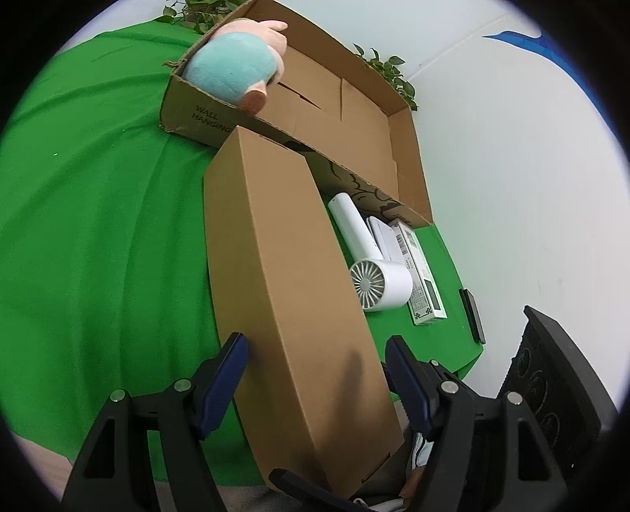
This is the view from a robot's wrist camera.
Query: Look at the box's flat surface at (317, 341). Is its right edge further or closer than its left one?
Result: further
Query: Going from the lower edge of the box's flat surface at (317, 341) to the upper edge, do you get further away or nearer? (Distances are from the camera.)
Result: further away
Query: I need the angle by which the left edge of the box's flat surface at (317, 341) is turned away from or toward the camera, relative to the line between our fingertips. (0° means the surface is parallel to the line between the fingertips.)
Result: toward the camera by 39 degrees
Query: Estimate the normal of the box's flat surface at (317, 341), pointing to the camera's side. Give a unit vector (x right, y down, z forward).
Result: (0.64, -0.49, -0.59)
